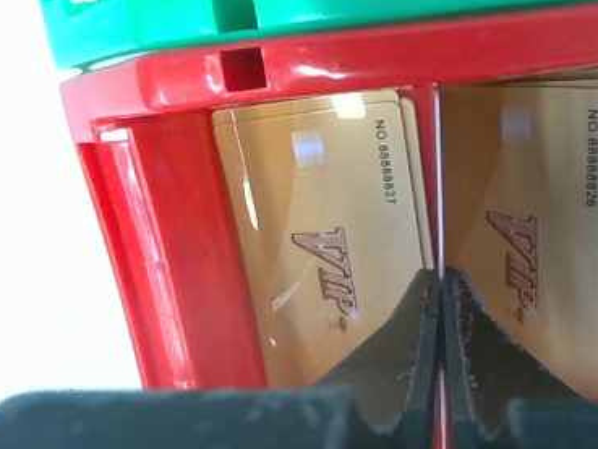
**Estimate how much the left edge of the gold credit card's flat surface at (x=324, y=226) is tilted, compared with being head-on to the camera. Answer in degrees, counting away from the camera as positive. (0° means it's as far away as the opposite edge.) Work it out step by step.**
Normal (right, down, forward): (-0.16, 0.25, -0.96)
Result: 7

